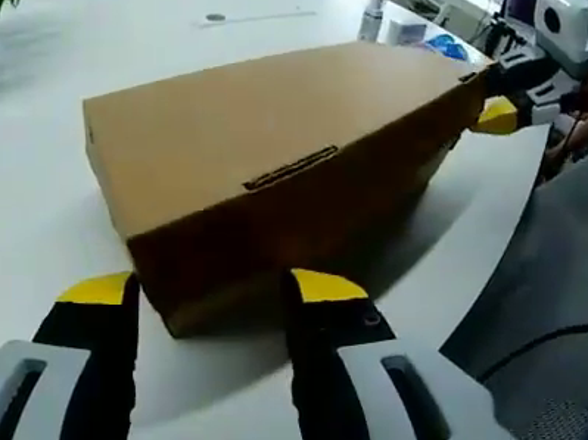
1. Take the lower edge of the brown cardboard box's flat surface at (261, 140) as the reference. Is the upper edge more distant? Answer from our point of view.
Yes.
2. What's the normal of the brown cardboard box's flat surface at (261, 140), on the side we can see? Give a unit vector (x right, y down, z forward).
(0.08, -0.68, -0.72)
